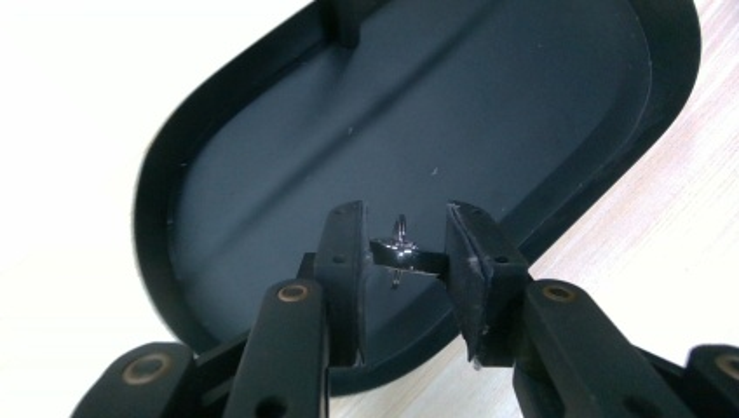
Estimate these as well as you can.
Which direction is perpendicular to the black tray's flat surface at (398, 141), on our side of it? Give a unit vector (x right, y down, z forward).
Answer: [0.06, -0.18, -0.98]
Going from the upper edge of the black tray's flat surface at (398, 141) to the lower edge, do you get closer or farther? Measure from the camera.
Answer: closer
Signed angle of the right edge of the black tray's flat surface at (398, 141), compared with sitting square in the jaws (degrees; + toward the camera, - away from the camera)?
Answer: -4
